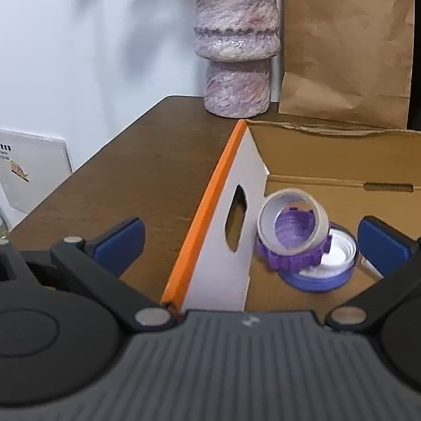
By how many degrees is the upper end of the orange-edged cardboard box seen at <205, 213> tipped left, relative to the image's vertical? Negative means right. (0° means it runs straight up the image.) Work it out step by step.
Ends: upper <243, 120>; lower <168, 306>
Result: -22
